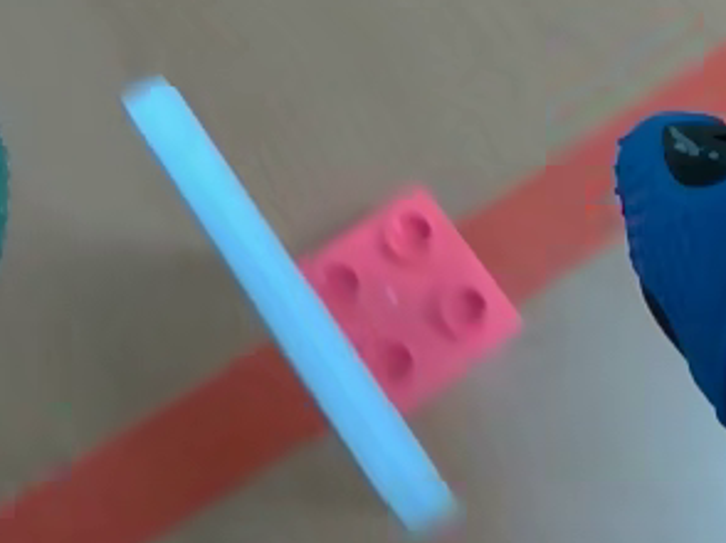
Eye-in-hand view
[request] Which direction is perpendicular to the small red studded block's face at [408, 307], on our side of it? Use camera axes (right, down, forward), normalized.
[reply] (-0.04, -0.14, -0.99)
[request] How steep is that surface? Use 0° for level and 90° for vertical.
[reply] 4°
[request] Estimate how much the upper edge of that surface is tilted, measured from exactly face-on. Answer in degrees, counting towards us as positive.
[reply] -6
